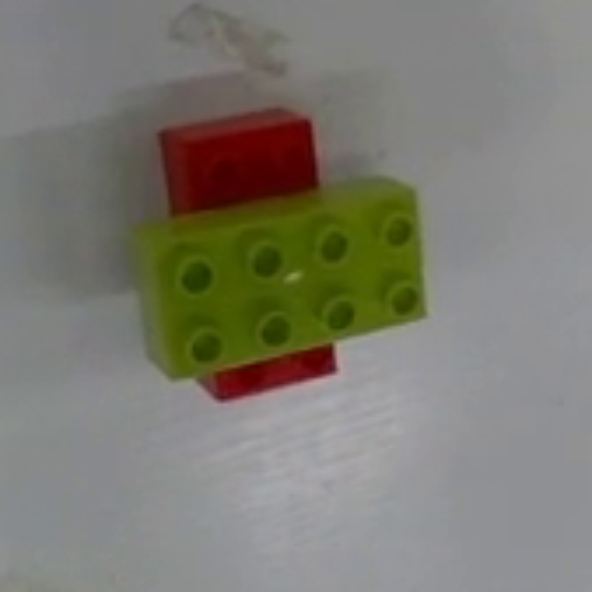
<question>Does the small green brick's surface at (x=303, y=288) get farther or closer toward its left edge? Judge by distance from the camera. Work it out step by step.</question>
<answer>Normal (right, down, forward): [0.37, 0.23, -0.90]
Result: Closer.</answer>
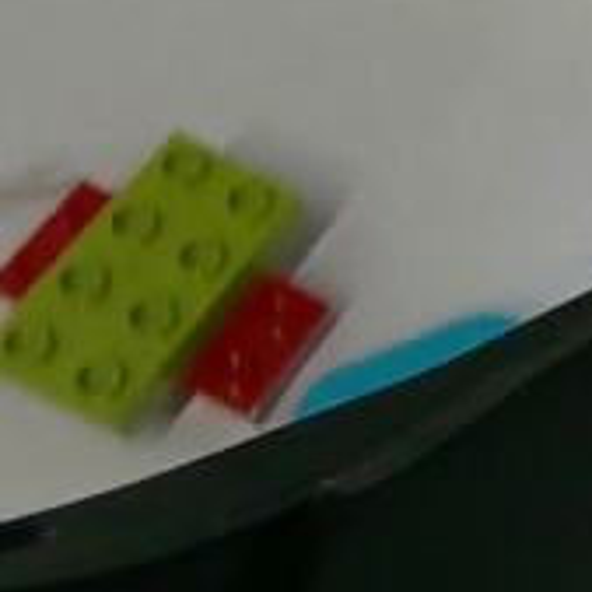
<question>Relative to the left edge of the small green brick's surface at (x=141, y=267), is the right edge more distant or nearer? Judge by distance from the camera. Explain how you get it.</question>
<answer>Normal (right, down, forward): [-0.12, -0.26, -0.96]
Result: Nearer.</answer>
